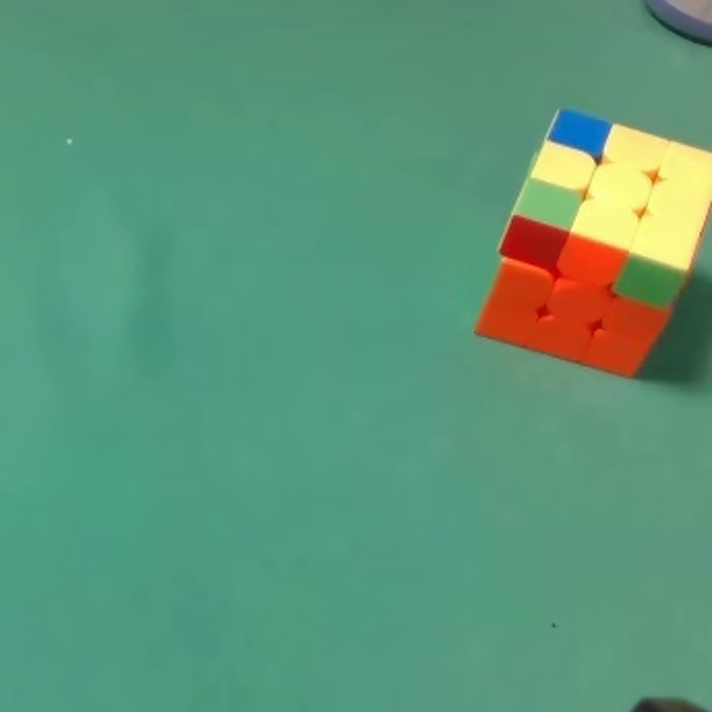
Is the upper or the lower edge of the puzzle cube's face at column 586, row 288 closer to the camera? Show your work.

Normal (right, down, forward): x=-0.26, y=0.74, z=-0.62
Result: upper

